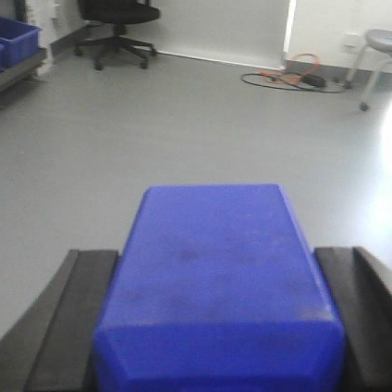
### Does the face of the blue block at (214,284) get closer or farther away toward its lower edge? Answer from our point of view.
Closer

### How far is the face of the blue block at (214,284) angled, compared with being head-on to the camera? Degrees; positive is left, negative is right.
1

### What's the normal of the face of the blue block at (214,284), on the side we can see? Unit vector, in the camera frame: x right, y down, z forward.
(-0.03, -0.88, -0.48)

